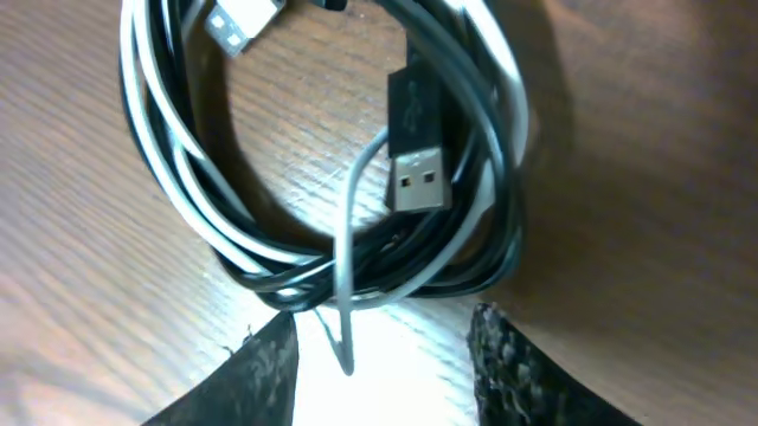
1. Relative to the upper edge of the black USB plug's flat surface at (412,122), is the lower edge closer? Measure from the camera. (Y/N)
Y
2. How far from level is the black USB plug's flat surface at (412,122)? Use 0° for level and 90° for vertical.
17°
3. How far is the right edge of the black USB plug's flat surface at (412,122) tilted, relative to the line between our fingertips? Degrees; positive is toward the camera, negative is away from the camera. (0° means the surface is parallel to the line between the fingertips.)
26
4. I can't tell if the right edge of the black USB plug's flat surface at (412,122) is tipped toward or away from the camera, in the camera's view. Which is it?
toward
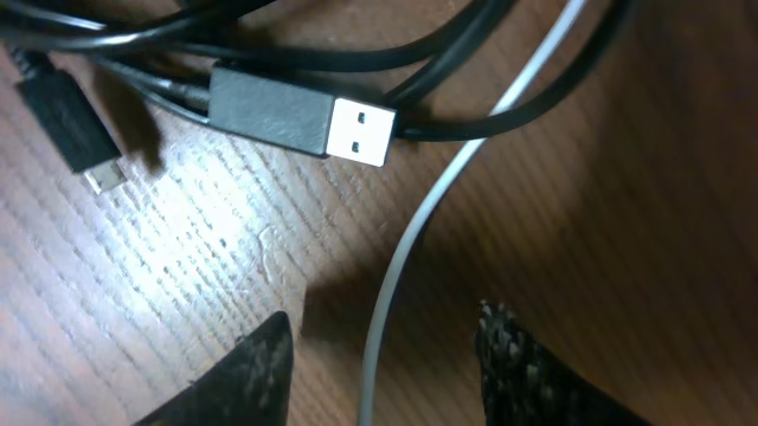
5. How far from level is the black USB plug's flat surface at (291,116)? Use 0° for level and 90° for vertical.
6°
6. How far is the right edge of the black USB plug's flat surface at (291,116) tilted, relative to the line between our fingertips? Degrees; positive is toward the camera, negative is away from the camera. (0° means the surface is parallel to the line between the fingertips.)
8
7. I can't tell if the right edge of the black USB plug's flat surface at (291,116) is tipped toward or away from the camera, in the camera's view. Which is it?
toward
